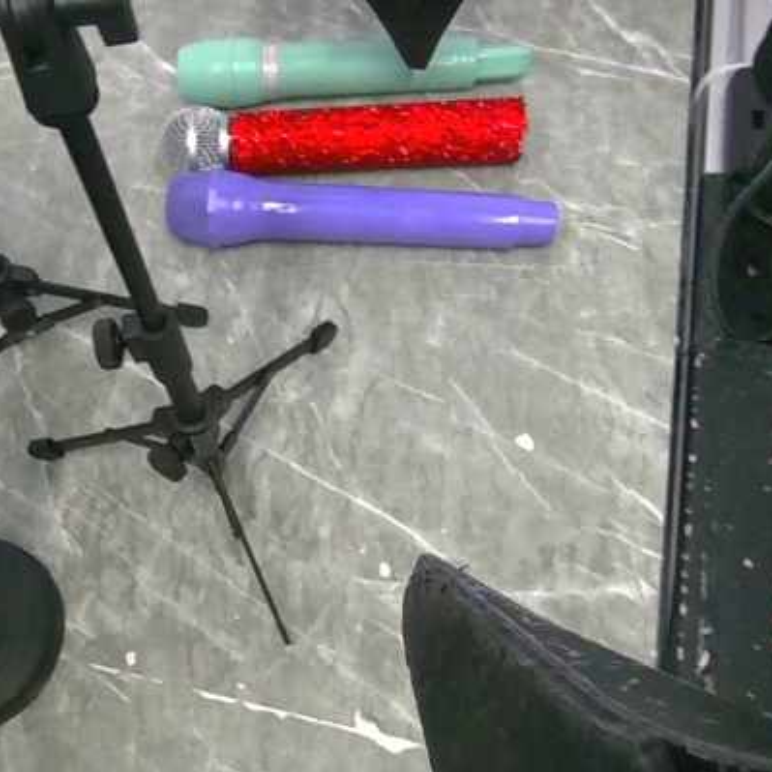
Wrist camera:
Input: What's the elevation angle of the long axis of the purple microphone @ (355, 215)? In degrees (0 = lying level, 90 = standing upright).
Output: 4°.
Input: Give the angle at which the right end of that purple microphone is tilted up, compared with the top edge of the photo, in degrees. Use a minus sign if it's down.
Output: -2
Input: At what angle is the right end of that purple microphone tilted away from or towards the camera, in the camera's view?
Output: 0°.
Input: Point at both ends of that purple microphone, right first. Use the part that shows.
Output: (558, 224) and (166, 207)
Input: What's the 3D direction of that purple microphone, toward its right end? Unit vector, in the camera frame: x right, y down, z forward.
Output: [0.99, 0.09, 0.05]
